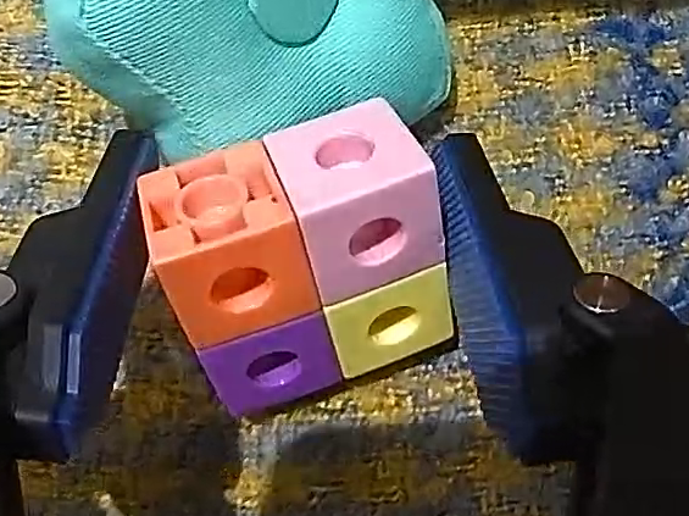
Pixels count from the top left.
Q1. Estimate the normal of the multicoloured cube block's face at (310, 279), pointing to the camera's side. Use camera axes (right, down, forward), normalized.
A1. x=0.36, y=0.57, z=-0.74

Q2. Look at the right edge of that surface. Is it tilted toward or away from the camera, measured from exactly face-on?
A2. Away

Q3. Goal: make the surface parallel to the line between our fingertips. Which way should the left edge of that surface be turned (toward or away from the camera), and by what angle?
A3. Turn it 17° away from the camera

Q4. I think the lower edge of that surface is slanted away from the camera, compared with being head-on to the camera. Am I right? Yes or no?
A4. Yes

